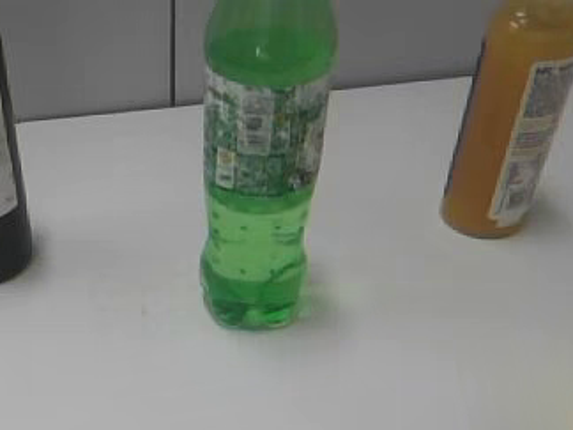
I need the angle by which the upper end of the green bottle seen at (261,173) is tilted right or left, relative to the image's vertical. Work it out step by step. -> Ends: upper (278,0); lower (247,328)
Result: 5 degrees right
